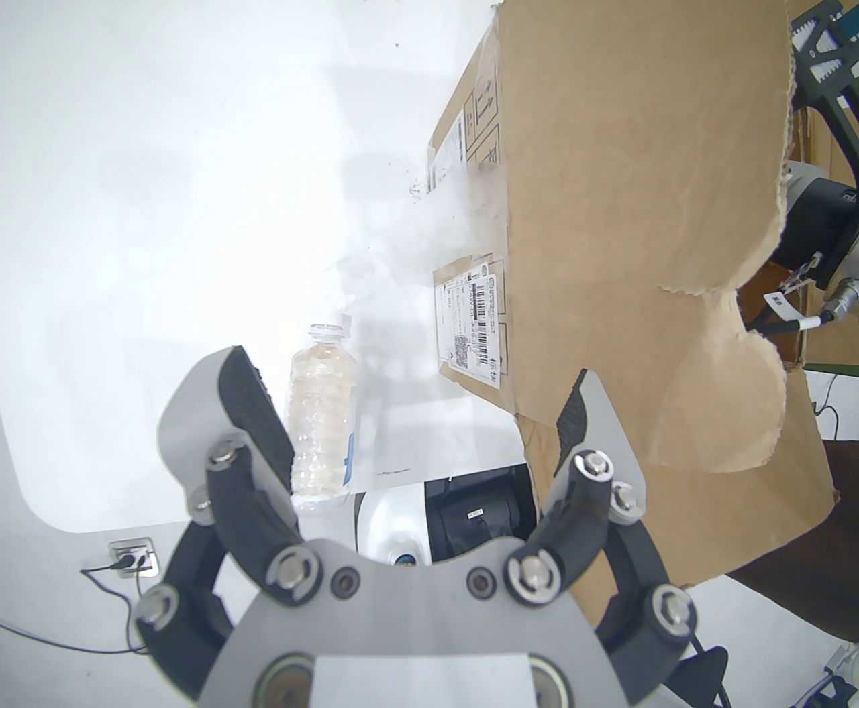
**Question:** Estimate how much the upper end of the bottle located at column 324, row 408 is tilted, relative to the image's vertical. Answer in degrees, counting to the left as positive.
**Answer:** -1

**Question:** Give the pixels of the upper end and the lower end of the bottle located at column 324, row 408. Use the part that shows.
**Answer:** column 326, row 312 and column 322, row 511

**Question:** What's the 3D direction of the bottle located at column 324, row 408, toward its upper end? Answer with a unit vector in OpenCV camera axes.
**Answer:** [0.00, -1.00, 0.08]

